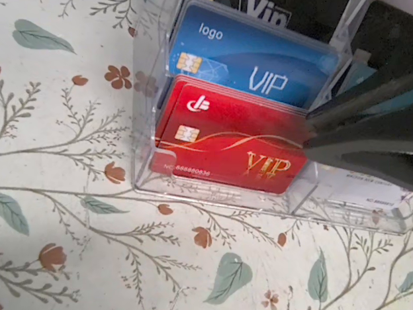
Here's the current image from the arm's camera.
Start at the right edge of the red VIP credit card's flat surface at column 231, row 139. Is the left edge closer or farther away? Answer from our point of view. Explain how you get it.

Normal (right, down, forward): x=0.17, y=0.68, z=-0.71
Result: closer

